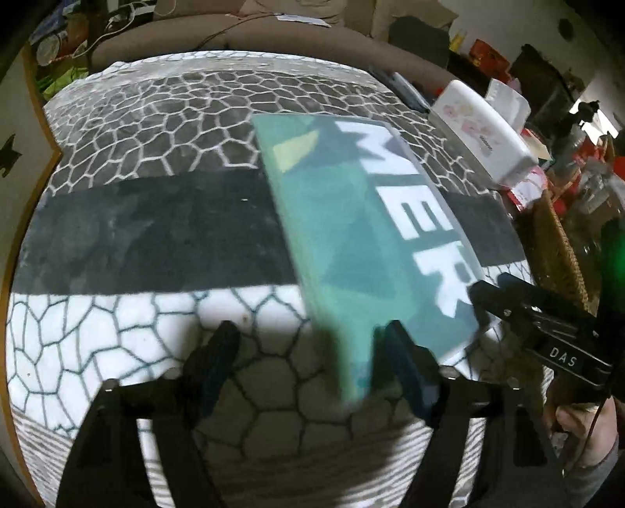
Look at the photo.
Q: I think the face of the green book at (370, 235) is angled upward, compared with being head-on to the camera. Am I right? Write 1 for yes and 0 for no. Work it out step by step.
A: Normal (right, down, forward): [0.22, -0.47, -0.85]
Result: 1
